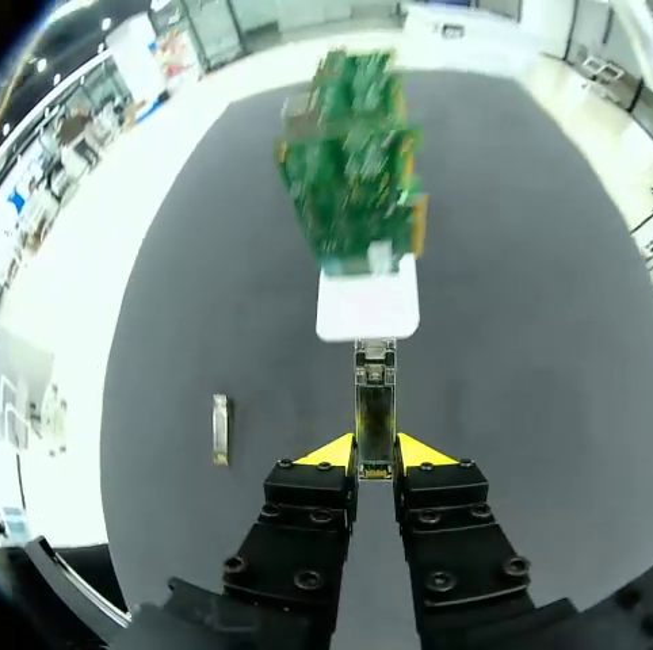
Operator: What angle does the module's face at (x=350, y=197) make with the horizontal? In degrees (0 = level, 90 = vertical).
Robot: 88 degrees
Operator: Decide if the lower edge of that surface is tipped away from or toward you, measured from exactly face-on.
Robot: away
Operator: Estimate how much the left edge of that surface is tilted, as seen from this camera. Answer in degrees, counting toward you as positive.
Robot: -1
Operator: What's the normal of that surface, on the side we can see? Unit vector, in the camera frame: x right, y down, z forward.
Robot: [-0.02, 0.92, -0.40]
